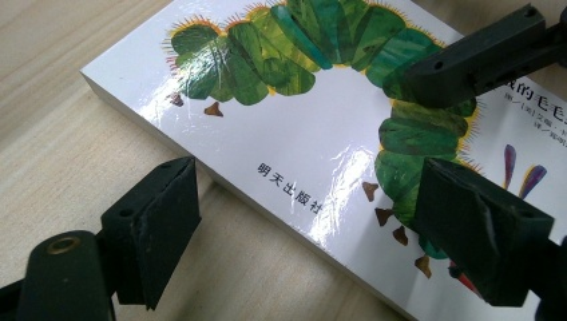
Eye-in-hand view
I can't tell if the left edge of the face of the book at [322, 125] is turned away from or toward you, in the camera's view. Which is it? toward
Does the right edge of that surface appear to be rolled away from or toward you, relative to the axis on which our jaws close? away
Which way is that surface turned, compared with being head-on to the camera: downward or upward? up
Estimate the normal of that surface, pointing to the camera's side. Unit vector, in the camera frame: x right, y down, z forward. [0.18, -0.35, -0.92]
